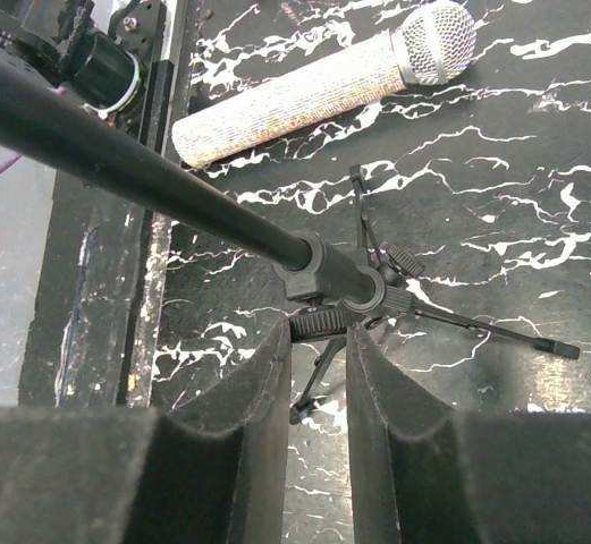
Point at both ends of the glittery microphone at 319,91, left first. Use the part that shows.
176,149 and 475,30
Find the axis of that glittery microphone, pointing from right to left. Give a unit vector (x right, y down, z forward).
x=-0.88, y=0.21, z=0.43
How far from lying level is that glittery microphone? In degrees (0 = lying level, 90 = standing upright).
3°
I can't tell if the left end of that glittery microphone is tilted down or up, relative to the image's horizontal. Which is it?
down
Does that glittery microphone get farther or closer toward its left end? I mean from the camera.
farther
